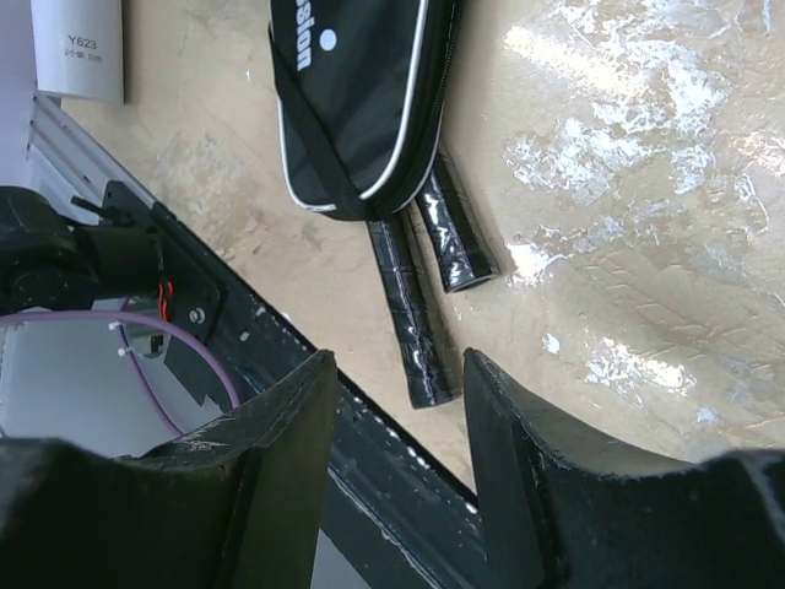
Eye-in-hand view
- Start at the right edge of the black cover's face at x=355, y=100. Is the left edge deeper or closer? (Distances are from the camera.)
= deeper
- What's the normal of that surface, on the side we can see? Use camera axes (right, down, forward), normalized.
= x=-0.58, y=0.02, z=-0.81
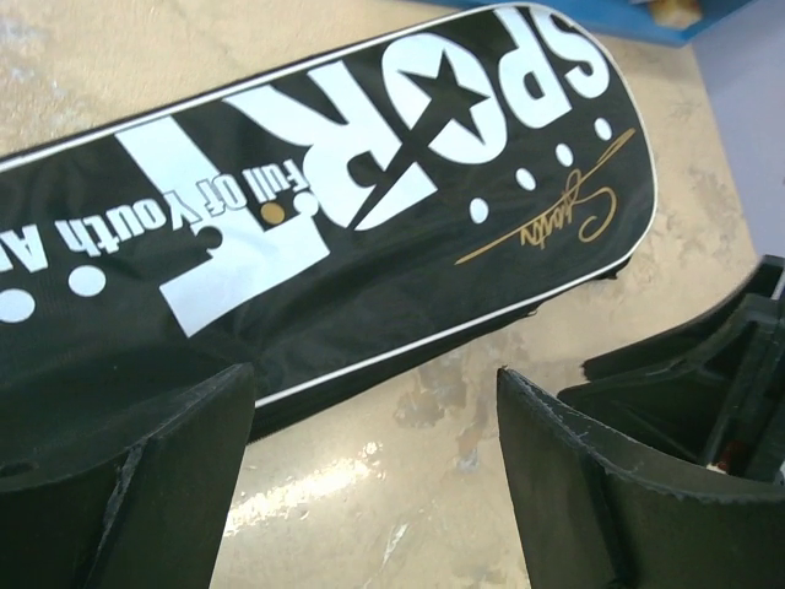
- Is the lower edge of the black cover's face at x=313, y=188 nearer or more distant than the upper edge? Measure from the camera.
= nearer
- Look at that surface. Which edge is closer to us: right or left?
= the left edge
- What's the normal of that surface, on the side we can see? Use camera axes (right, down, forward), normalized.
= x=0.49, y=-0.25, z=-0.84
